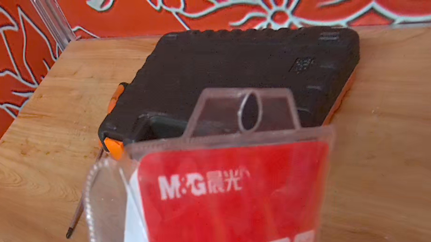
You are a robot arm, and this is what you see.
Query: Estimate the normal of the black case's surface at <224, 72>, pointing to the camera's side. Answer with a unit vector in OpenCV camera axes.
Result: x=-0.25, y=-0.72, z=-0.65
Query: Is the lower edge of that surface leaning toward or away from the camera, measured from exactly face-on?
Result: Toward the camera
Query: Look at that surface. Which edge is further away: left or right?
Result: The left edge
